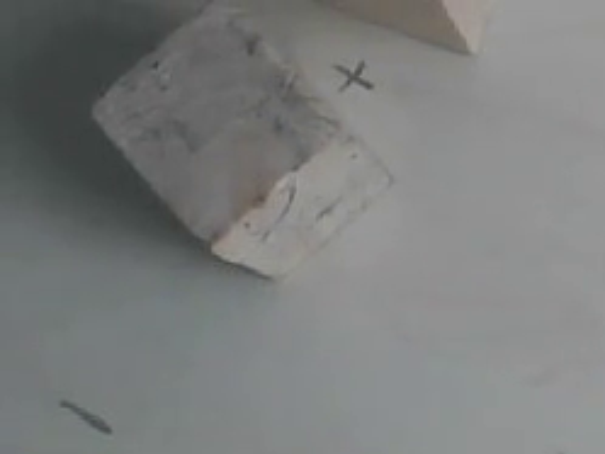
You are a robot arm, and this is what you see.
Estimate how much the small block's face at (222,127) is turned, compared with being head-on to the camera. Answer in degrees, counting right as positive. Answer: -23
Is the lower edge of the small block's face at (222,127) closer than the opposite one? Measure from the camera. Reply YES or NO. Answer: YES
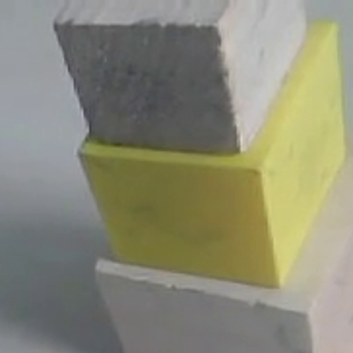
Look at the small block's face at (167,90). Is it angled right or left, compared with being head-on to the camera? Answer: left
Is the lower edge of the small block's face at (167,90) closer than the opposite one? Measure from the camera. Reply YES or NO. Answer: NO
